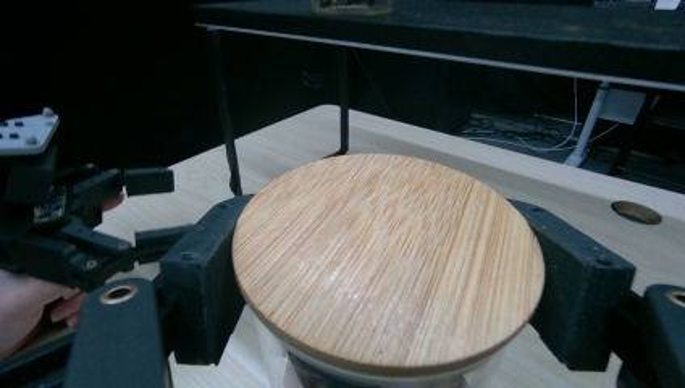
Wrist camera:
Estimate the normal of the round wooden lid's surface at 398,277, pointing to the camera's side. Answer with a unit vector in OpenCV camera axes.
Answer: [0.02, -0.80, -0.60]
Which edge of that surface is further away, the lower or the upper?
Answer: The upper edge
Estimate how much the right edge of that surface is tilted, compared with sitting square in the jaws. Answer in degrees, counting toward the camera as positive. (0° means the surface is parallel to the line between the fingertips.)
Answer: 0
